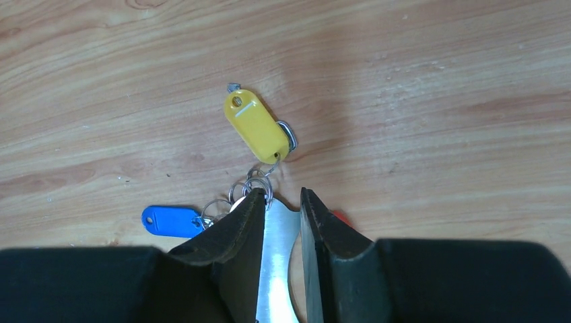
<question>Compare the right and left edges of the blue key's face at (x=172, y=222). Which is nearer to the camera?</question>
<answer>the right edge</answer>
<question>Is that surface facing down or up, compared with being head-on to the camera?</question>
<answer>down</answer>
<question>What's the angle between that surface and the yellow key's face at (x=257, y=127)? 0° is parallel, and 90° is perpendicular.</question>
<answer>2°</answer>
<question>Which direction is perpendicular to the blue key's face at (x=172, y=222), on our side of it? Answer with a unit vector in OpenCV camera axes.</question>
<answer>x=-0.22, y=0.27, z=-0.94</answer>
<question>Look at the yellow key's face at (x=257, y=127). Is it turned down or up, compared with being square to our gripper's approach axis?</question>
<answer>up</answer>
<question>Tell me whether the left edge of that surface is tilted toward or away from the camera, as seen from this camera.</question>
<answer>away from the camera</answer>
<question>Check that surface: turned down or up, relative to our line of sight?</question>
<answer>down</answer>
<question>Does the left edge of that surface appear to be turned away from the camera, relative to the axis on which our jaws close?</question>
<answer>yes</answer>
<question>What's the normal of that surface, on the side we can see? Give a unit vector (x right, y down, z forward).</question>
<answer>x=-0.19, y=0.25, z=-0.95</answer>
